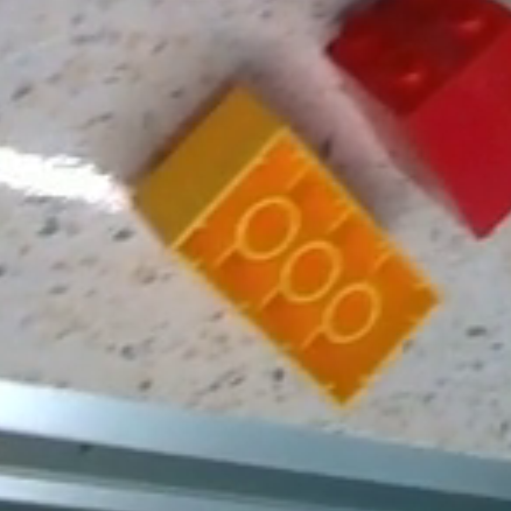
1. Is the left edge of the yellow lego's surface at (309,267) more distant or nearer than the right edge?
Nearer.
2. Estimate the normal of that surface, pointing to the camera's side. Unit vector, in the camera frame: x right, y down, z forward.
[0.45, 0.50, -0.74]
